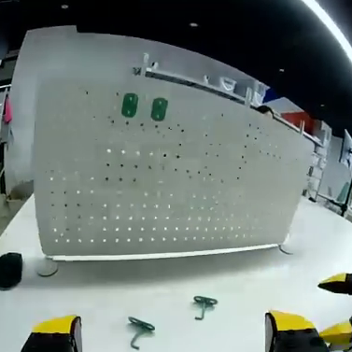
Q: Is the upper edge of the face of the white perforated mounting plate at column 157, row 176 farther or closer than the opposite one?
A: Closer.
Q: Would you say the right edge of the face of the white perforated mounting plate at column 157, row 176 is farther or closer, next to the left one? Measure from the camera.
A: Farther.
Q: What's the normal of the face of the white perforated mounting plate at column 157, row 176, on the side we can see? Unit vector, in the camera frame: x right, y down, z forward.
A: [0.34, 0.24, -0.91]
